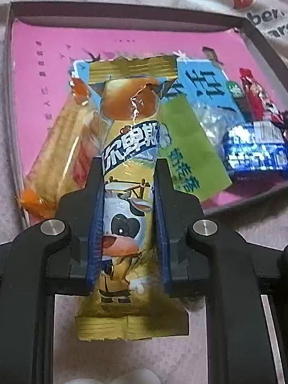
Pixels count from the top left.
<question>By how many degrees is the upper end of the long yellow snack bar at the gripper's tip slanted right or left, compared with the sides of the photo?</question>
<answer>0°</answer>
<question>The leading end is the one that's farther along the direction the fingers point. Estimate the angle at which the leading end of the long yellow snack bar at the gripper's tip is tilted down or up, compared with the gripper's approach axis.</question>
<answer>up by 39°</answer>
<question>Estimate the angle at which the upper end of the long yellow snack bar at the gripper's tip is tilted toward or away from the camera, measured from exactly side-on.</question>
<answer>away by 18°</answer>
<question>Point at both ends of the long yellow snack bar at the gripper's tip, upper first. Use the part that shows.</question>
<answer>(129, 55) and (127, 342)</answer>
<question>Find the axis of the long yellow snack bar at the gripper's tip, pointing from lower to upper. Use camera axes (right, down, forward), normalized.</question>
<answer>[-0.01, -0.96, 0.27]</answer>
